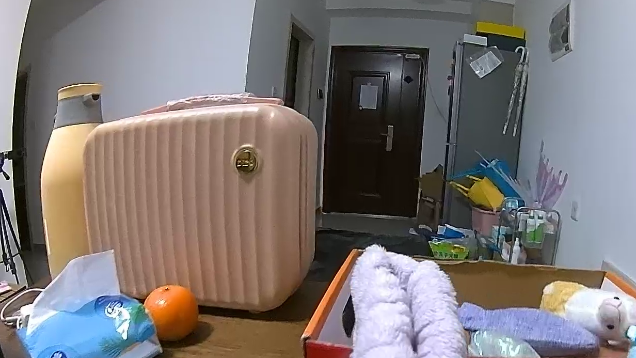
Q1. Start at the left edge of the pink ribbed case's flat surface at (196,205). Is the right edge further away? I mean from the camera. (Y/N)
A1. N

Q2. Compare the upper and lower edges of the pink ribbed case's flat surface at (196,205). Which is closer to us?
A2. The upper edge

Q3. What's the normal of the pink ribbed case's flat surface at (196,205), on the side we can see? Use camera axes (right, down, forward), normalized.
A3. (-0.21, 0.10, -0.97)

